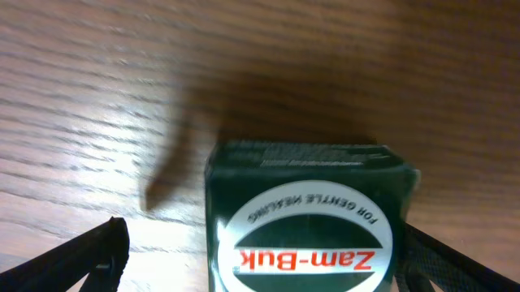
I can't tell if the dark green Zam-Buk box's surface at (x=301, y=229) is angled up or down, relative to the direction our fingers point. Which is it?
Up.
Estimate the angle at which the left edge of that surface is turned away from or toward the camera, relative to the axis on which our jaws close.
4° toward.
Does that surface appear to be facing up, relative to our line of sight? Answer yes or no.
No.
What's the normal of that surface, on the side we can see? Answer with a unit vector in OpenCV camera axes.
x=0.06, y=0.23, z=-0.97
